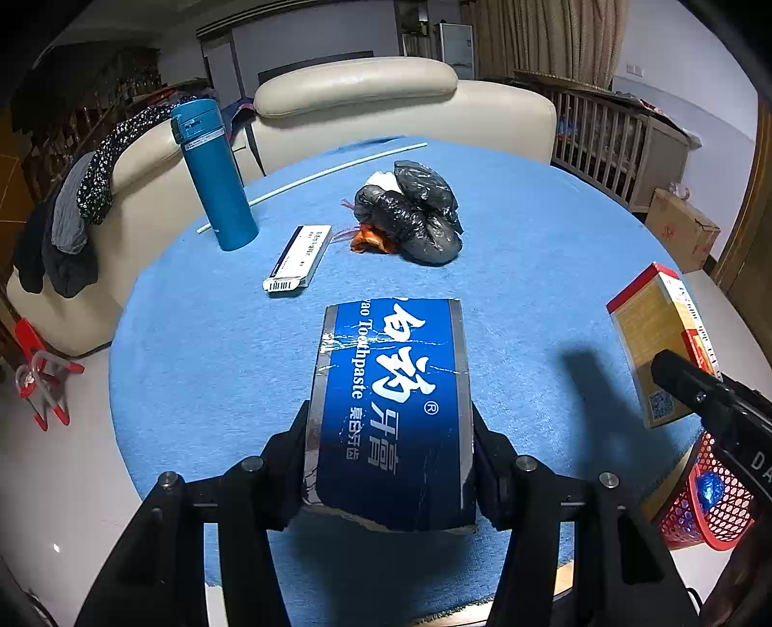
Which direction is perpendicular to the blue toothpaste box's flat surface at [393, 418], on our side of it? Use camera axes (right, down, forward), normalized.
x=-0.02, y=-0.62, z=-0.79

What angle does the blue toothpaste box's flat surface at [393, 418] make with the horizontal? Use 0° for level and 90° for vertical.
7°

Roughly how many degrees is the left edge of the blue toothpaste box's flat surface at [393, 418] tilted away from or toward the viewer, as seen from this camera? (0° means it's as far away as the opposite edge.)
0°

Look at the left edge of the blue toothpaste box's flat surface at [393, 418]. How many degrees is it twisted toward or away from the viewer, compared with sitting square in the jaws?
away from the viewer by 2°

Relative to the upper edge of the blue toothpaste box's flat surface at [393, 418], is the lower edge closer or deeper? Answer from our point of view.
closer

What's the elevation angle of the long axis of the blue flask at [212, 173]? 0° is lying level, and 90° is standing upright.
88°

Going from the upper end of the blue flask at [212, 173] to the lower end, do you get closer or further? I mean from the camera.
further

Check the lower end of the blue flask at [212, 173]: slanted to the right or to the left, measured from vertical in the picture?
to the right

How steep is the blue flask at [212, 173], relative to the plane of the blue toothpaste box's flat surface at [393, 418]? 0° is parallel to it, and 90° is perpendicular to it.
85°

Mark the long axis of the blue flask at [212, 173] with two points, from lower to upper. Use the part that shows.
[241, 246] and [189, 99]

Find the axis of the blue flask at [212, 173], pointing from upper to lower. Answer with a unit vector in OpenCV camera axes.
x=0.07, y=0.67, z=0.74

